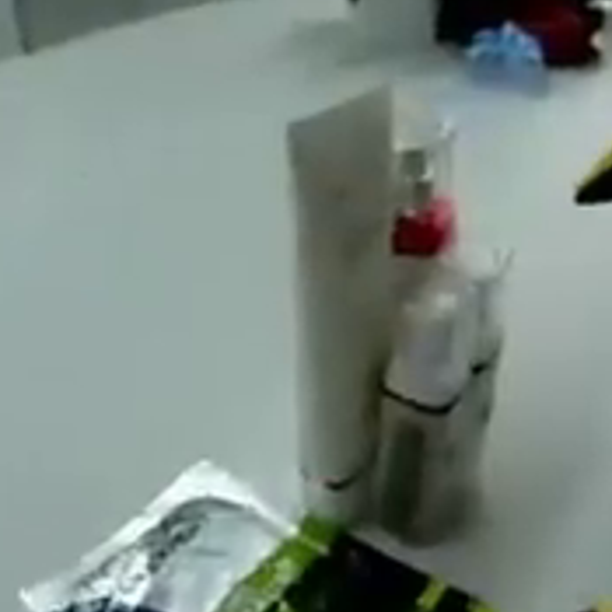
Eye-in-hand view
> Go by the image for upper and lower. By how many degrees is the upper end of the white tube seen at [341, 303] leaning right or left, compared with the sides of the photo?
Right by 1 deg
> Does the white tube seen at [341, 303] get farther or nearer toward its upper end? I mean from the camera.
Nearer
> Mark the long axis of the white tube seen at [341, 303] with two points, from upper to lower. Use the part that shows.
[339, 88] and [335, 519]
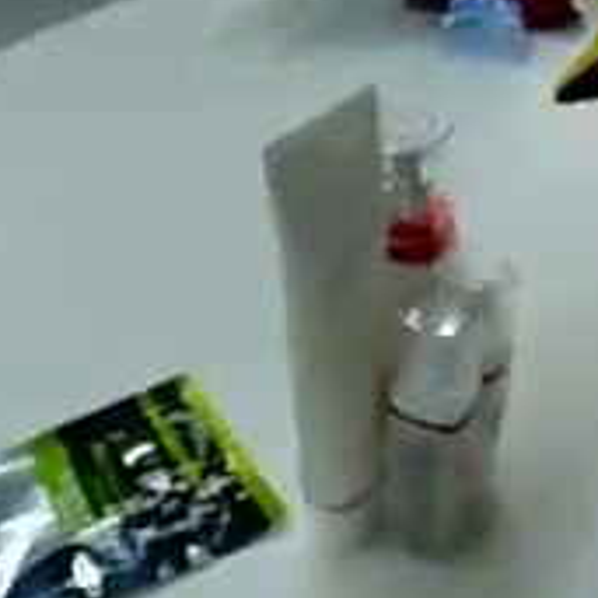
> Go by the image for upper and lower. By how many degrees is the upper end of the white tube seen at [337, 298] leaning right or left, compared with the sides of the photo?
Left by 2 deg
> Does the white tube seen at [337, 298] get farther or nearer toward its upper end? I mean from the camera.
Nearer
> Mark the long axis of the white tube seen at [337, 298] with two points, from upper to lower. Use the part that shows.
[327, 89] and [339, 509]
